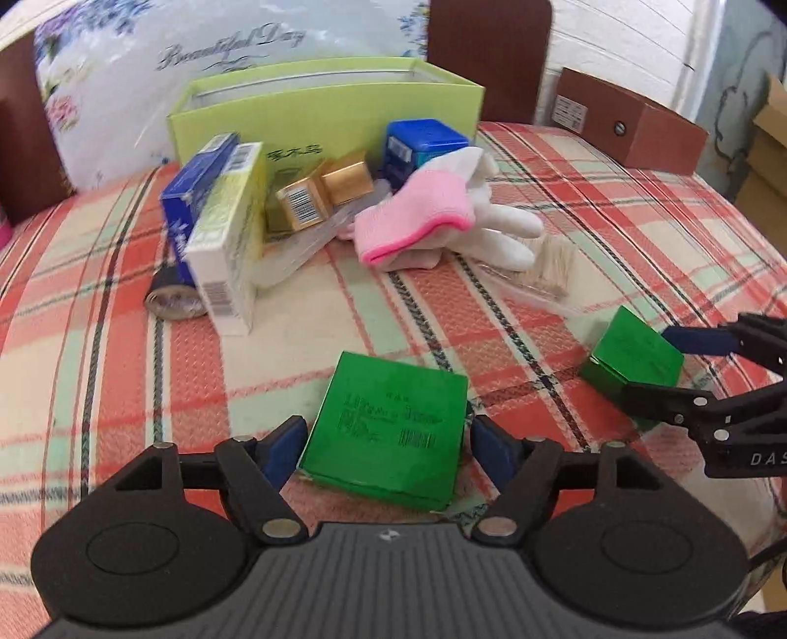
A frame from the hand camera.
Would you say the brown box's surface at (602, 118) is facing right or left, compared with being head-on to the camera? left
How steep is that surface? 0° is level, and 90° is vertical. 89°
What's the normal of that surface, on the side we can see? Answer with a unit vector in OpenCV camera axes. [-0.92, 0.25, -0.29]
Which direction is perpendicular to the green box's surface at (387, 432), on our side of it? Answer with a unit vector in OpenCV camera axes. [0.05, -0.64, -0.77]
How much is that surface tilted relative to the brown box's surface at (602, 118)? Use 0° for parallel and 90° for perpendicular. 89°
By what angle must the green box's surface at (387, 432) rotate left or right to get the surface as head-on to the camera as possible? turn it 2° left
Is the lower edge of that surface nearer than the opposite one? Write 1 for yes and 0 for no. 1
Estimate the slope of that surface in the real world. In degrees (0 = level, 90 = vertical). 2°
